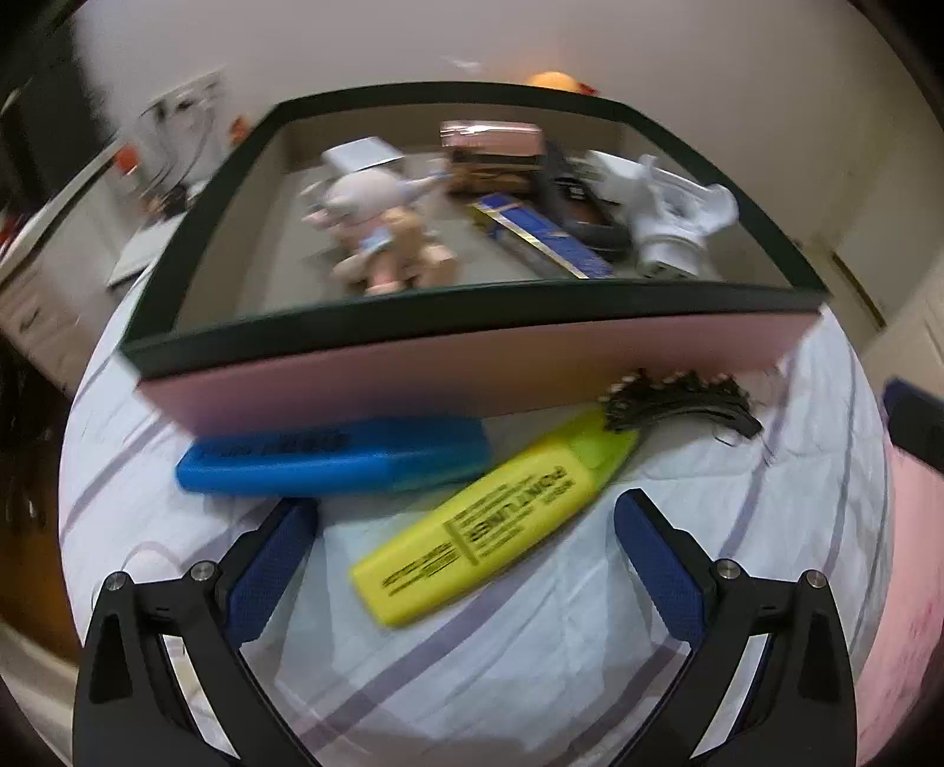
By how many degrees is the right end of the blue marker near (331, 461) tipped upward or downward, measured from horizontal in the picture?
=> Upward by 4 degrees
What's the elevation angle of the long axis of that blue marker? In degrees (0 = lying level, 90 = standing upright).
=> 1 degree
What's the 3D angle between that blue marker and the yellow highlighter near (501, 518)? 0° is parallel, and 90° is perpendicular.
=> 26 degrees
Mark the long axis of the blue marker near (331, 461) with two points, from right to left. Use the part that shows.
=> (489, 445) and (176, 469)
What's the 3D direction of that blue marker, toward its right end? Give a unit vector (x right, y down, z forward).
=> (0.98, -0.09, 0.18)
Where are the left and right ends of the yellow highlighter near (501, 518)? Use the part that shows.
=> (366, 603) and (627, 418)
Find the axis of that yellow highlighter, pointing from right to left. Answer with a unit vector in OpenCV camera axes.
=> (-0.81, 0.47, -0.34)
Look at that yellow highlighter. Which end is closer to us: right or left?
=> The left end
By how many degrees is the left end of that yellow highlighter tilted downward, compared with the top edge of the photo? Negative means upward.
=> 35
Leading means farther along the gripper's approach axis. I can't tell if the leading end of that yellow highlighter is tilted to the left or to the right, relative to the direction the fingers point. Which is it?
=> To the right
